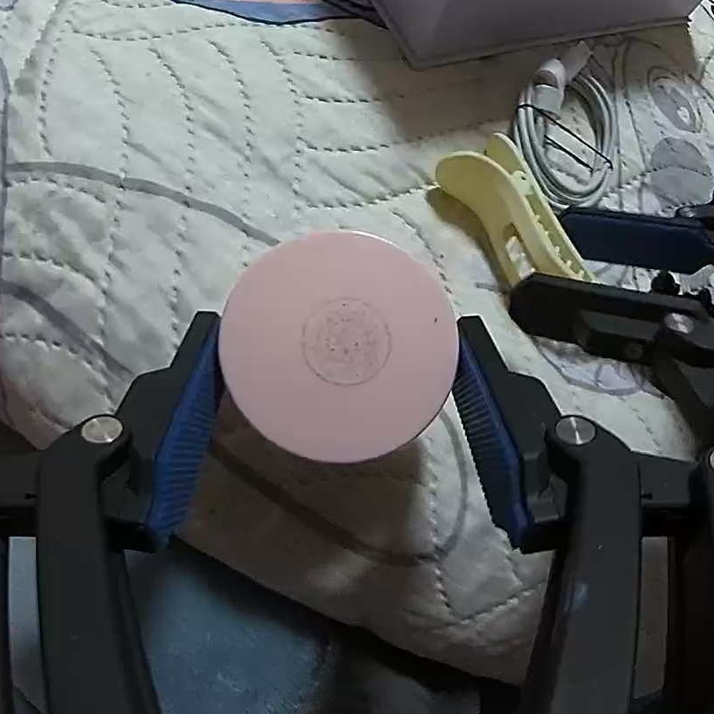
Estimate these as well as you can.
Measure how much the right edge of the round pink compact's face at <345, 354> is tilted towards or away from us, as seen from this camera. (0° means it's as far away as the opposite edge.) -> 6° away from us
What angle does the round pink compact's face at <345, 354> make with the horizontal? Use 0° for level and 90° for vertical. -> 12°
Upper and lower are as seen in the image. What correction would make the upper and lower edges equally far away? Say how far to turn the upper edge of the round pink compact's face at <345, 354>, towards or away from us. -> turn it 7° towards us
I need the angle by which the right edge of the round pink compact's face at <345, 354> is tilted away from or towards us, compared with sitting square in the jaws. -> 3° away from us
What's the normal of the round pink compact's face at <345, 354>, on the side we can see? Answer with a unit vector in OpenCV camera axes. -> (0.12, -0.12, -0.99)
